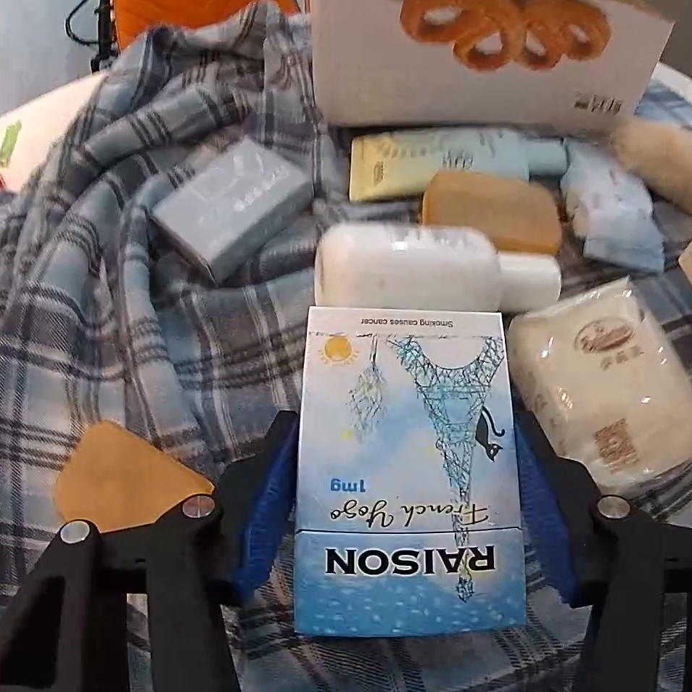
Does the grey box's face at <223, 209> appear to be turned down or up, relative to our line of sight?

up

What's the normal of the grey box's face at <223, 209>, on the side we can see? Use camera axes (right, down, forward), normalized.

[0.04, -0.40, -0.92]

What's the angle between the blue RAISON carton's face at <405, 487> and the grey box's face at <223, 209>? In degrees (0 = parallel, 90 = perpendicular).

5°

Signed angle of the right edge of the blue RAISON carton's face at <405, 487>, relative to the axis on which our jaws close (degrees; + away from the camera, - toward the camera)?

3

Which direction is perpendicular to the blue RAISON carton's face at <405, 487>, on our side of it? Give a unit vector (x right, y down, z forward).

[-0.05, -0.39, -0.92]

